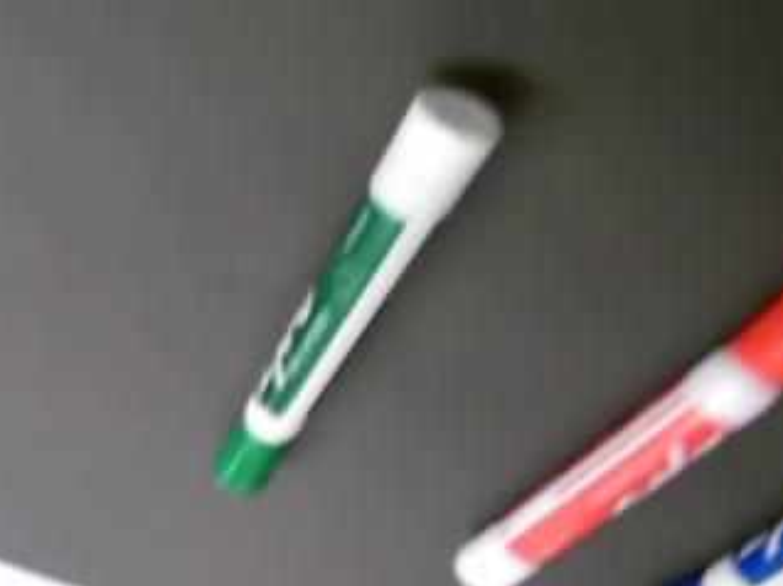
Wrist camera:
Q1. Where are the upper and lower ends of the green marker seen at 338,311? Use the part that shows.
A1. 471,94 and 227,489

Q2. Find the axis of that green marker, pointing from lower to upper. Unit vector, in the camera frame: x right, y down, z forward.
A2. [0.43, -0.70, -0.56]

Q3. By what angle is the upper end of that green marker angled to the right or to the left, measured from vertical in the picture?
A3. 32° right

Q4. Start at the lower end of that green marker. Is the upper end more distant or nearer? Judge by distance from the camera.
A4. nearer

